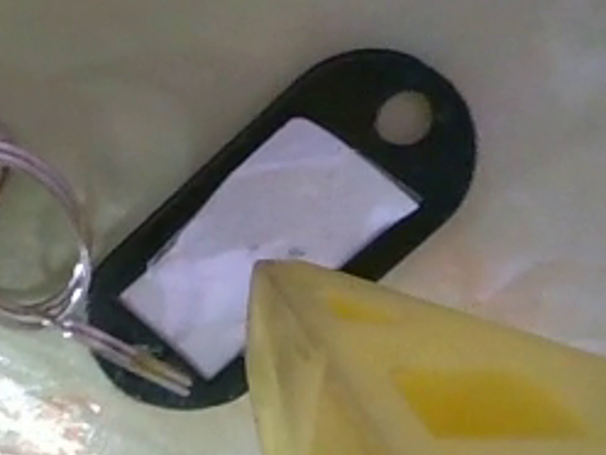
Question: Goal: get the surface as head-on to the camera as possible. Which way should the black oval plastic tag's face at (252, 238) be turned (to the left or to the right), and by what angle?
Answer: turn it left by 9°

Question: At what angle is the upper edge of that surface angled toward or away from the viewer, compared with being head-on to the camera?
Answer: toward by 28°

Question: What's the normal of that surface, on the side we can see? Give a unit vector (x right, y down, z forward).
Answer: x=0.19, y=0.45, z=-0.87

